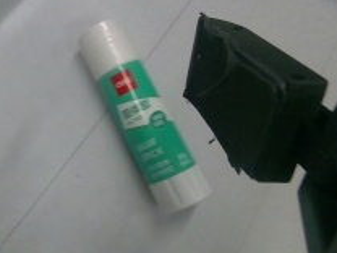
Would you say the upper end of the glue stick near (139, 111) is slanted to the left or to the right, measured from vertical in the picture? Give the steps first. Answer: Ends: upper (96, 25); lower (185, 207)
Result: To the left.
